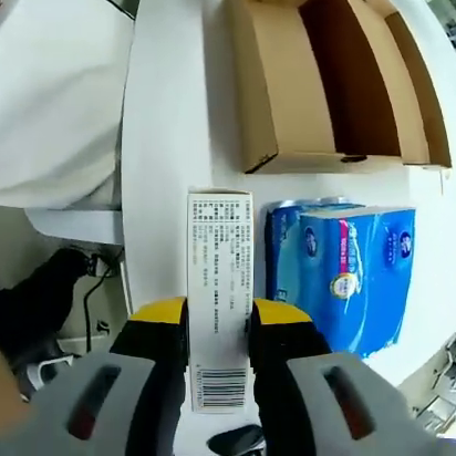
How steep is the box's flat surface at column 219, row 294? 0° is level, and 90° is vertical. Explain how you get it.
Normal (right, down, forward): (0.06, -0.05, -1.00)
Up: (0.18, 0.08, -0.98)
Result: 10 degrees
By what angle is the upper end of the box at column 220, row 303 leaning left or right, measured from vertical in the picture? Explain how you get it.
Ends: upper column 218, row 190; lower column 220, row 412
Result: Left by 1 degree
